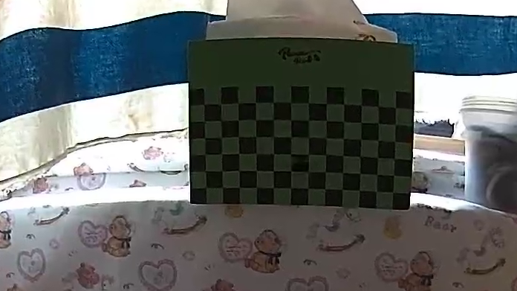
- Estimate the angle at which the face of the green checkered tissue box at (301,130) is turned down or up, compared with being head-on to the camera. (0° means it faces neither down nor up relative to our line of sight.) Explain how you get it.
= Normal (right, down, forward): x=-0.10, y=0.03, z=-0.99
Result: 0°
